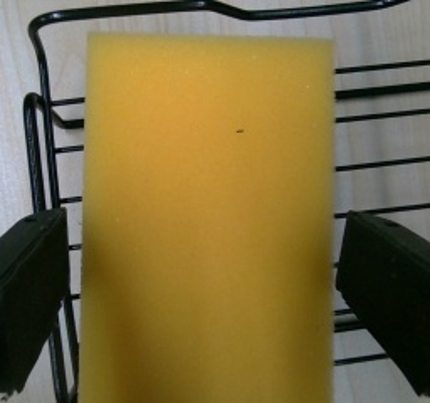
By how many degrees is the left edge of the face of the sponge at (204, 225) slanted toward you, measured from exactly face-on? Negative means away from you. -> 7
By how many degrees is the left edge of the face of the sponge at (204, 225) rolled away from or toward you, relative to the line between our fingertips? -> 1° toward
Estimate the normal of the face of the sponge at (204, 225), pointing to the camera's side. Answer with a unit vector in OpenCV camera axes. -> [0.15, -0.03, -0.99]
